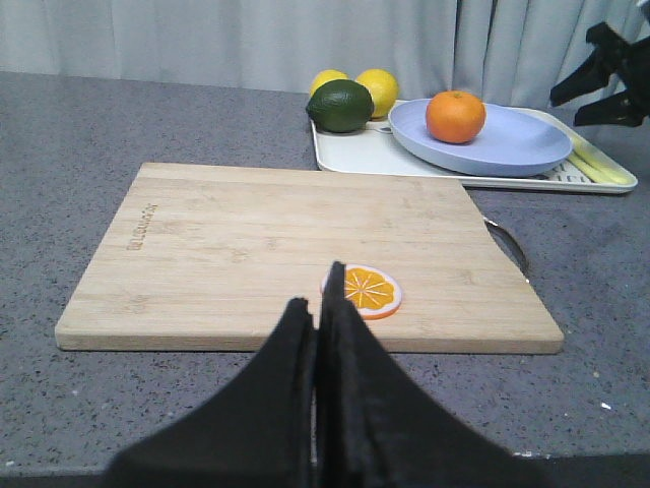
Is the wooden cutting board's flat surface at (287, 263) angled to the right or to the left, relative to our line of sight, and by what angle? Right by 5°
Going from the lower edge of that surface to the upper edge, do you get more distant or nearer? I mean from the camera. More distant
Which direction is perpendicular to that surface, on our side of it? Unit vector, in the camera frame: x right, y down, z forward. [0.09, -0.82, -0.56]
